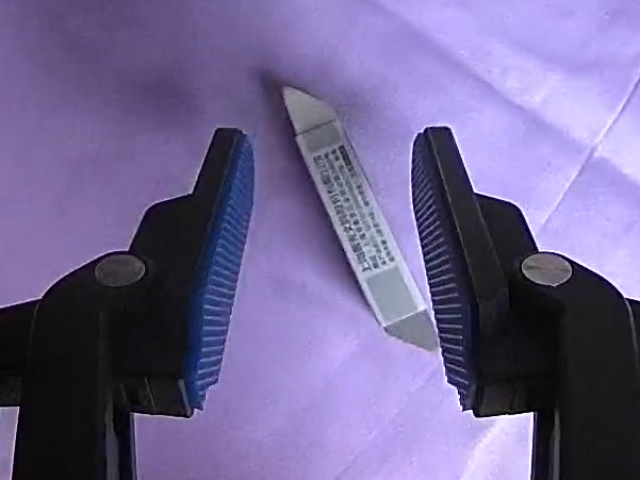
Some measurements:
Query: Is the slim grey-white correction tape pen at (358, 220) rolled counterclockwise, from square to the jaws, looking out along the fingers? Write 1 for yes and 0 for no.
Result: 1
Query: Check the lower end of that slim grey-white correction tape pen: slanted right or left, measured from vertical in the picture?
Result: Right
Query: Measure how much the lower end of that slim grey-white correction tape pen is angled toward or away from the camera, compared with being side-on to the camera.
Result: Toward by 3 degrees
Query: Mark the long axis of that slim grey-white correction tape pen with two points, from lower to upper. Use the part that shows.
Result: (425, 357) and (294, 81)
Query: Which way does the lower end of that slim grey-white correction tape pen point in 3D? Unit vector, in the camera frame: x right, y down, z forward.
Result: x=0.41, y=0.91, z=-0.05
